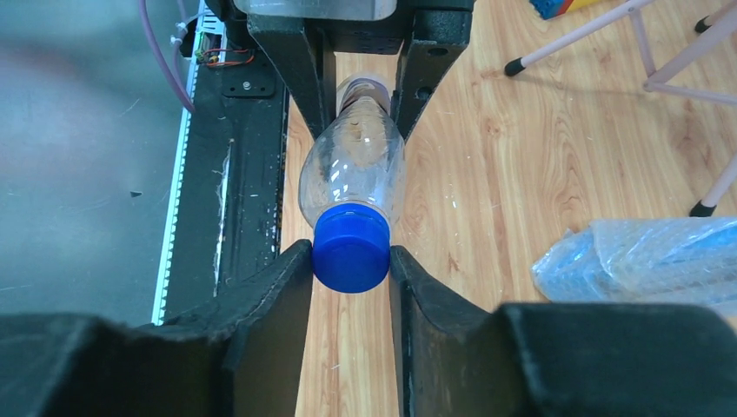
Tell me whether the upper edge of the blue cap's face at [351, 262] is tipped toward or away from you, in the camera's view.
toward
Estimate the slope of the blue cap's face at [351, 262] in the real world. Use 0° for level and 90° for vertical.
48°
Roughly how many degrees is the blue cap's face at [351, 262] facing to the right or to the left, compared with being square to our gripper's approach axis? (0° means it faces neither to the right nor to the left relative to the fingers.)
left by 2°
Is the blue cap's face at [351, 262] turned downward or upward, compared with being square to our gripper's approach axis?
up
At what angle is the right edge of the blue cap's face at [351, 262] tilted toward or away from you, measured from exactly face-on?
toward by 5°
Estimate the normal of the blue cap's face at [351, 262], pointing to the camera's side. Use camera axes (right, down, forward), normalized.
[-0.03, 0.48, -0.87]
